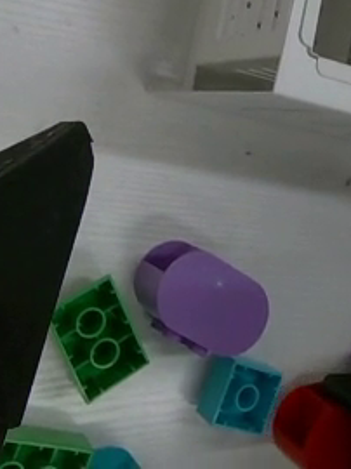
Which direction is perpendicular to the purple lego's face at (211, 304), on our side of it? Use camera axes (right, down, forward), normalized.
[0.35, 0.17, -0.92]
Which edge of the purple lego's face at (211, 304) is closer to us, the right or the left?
the left edge
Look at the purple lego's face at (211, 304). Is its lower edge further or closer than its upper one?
further
